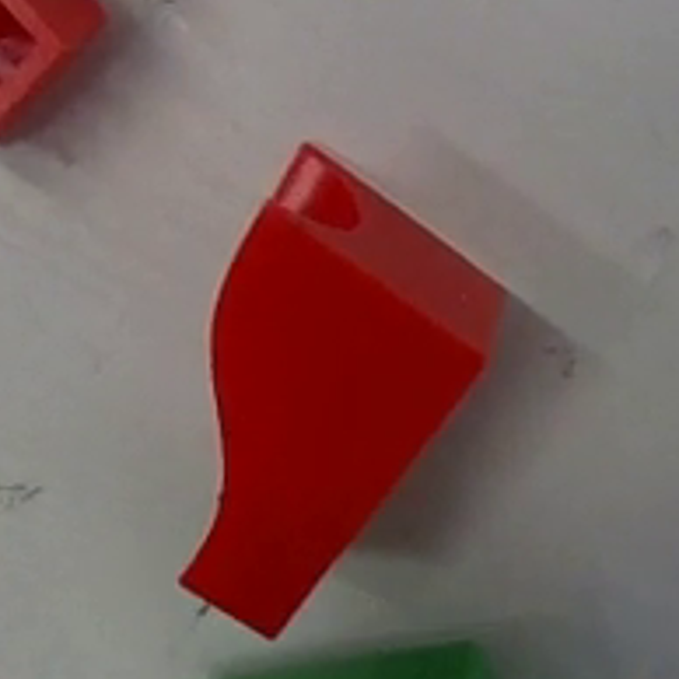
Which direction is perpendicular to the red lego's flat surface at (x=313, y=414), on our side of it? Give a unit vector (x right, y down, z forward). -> (-0.14, 0.36, -0.92)
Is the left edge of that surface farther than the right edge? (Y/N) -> Y
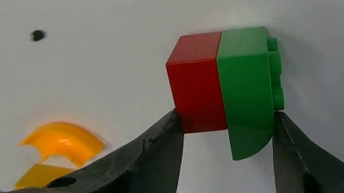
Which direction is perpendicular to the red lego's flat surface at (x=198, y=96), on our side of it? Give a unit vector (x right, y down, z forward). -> (-0.19, 0.47, -0.86)
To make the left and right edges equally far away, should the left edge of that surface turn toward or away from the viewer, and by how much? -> turn it 8 degrees toward the viewer
